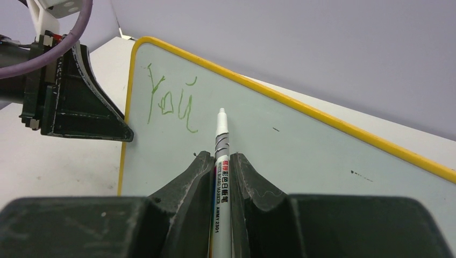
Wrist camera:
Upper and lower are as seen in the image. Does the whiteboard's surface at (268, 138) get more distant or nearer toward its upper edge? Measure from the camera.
nearer
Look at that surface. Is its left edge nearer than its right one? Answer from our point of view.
no
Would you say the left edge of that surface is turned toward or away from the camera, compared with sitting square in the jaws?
away
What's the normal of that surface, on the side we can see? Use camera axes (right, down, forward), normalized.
x=-0.49, y=0.20, z=-0.85
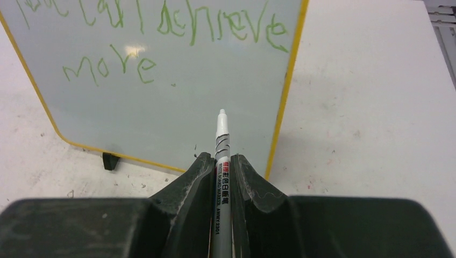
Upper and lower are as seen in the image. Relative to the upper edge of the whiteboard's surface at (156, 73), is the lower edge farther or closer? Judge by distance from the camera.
farther
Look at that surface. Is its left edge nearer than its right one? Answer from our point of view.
no
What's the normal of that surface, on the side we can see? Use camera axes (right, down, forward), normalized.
x=-0.26, y=0.55, z=-0.79
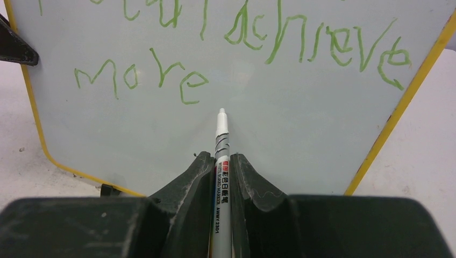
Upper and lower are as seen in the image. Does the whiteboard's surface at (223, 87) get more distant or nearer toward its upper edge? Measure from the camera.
nearer
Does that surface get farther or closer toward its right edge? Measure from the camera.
closer
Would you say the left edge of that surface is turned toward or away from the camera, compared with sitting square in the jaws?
away
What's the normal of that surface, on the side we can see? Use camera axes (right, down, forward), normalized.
x=-0.25, y=0.45, z=-0.86
